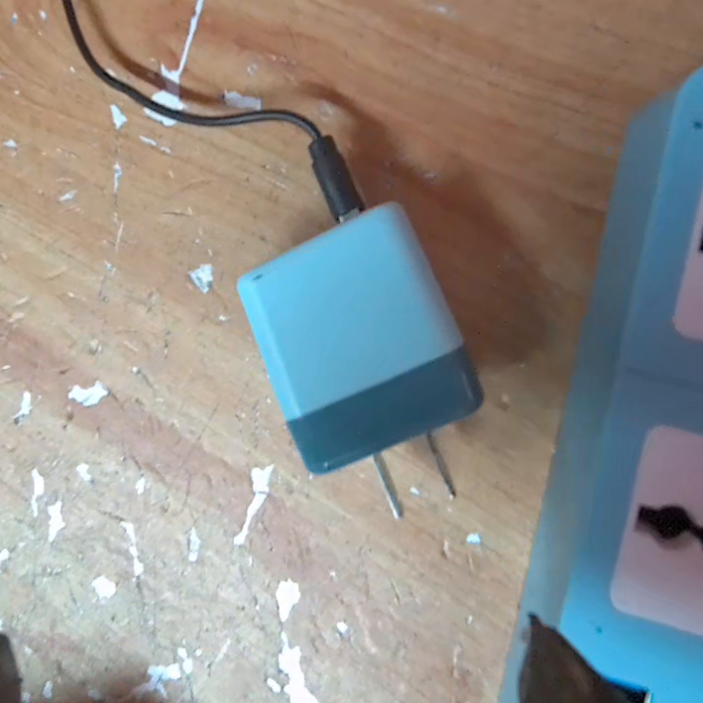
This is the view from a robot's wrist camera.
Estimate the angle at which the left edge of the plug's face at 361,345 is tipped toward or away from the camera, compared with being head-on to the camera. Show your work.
Normal (right, down, forward): (-0.07, 0.09, -0.99)
Result: away by 3°
